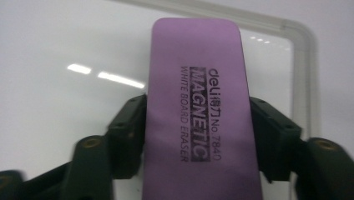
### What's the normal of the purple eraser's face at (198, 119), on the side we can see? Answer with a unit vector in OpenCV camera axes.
[0.04, -0.23, -0.97]

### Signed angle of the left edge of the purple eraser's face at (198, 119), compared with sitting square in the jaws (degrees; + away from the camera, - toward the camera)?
-2

